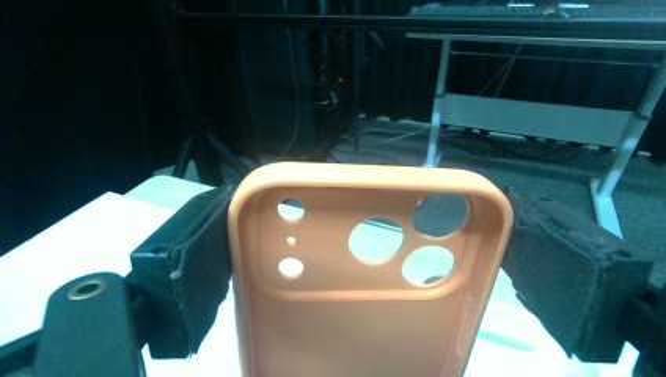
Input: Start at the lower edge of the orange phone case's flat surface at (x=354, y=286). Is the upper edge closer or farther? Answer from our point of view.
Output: Closer
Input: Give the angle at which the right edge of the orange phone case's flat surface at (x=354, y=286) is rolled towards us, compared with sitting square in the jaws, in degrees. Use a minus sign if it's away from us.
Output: -2
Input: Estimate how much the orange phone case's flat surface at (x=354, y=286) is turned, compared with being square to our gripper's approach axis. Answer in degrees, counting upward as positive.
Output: -1
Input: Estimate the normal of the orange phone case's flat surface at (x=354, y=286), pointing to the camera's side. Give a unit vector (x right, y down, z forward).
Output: (0.04, 0.33, -0.94)
